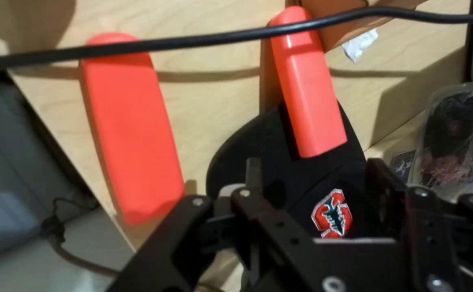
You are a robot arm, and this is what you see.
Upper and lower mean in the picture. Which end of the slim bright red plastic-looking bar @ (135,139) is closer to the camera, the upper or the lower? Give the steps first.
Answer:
Ends: upper (116,55); lower (153,219)
Axis, lower to upper (right, down, forward): [-0.08, -0.92, -0.38]
Result: Upper.
